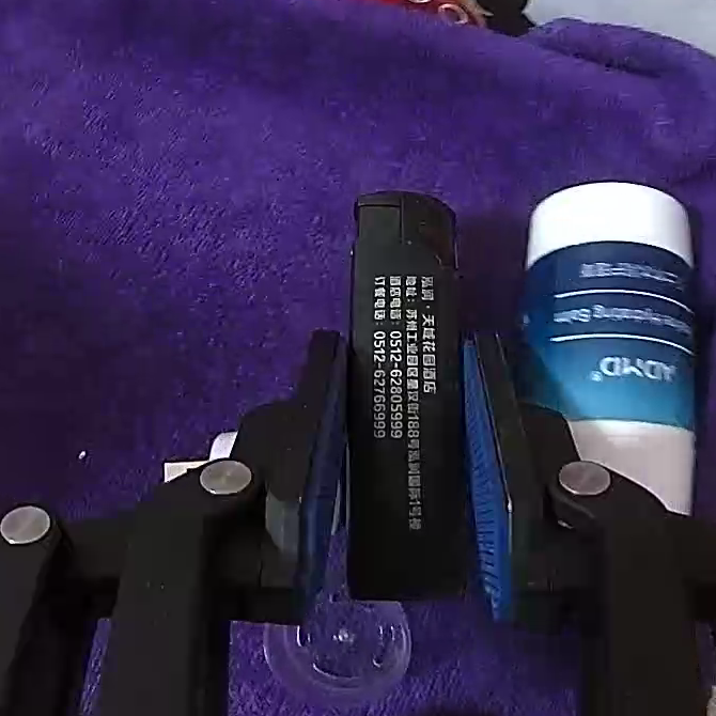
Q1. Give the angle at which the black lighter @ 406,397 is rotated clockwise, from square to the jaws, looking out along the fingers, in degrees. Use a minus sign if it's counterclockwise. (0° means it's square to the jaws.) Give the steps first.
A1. Ends: upper 403,192; lower 409,600
Axis, lower to upper (right, down, forward): (0.01, -0.97, 0.24)
Fingers: (0.06, -0.50, 0.86)
Result: -1

